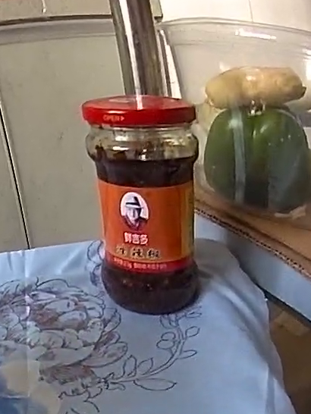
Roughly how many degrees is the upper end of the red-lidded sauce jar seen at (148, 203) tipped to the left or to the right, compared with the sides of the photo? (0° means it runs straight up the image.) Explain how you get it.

Ends: upper (139, 95); lower (150, 313)
Result: to the left by 3°

